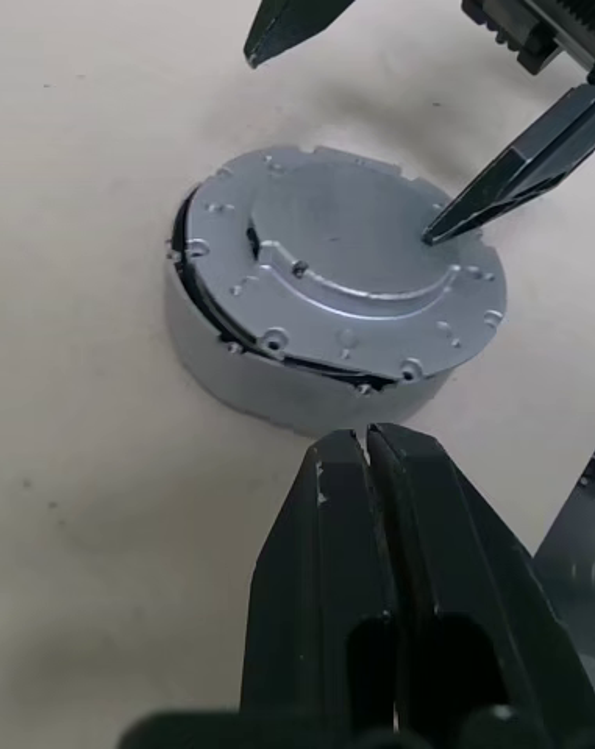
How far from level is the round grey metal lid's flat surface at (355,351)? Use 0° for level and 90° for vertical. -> 6°
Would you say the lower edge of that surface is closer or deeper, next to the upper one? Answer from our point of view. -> closer
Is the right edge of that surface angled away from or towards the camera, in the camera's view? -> away
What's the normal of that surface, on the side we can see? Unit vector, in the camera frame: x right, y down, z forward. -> (0.22, -0.47, -0.85)
